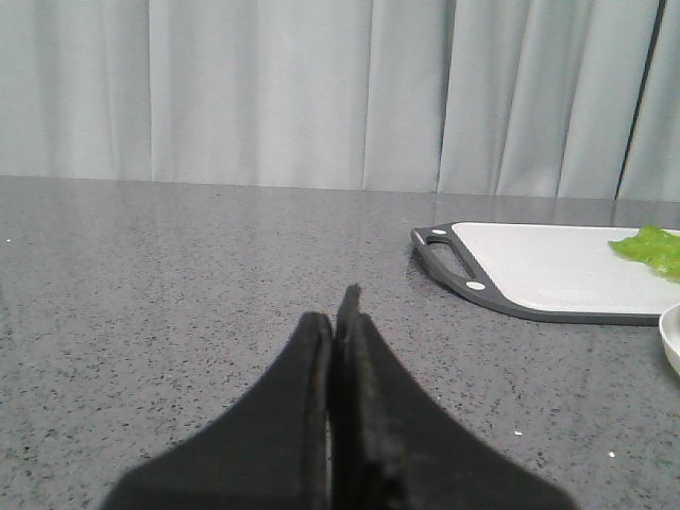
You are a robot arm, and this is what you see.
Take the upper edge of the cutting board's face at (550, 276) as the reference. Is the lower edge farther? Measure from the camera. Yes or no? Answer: no
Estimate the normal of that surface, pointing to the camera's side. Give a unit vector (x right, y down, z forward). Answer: x=0.05, y=-0.94, z=-0.33
